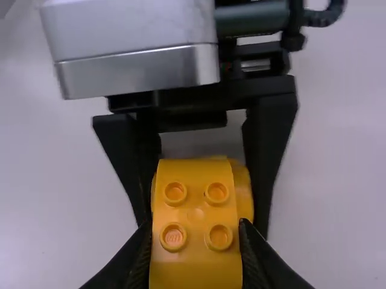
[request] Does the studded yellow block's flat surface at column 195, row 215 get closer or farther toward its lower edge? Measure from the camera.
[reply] closer
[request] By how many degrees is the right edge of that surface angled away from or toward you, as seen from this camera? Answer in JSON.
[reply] {"direction": "none", "degrees": 0}
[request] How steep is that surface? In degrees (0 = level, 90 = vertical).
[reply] 9 degrees
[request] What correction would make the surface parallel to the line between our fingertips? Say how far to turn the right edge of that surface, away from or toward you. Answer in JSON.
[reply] {"turn": "toward", "degrees": 1}
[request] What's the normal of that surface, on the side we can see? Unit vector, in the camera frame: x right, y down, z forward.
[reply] (-0.01, -0.46, -0.89)
